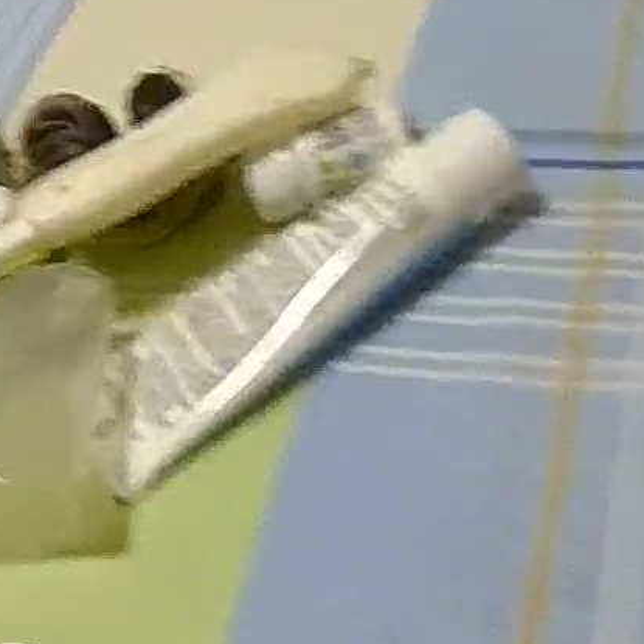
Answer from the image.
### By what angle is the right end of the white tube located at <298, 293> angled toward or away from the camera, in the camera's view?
1 degree toward.

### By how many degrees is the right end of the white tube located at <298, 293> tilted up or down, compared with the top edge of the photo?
36 degrees up.

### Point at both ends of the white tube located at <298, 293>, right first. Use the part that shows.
<513, 141> and <86, 449>

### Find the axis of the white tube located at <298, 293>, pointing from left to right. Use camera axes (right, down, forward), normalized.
[0.81, -0.58, -0.01]

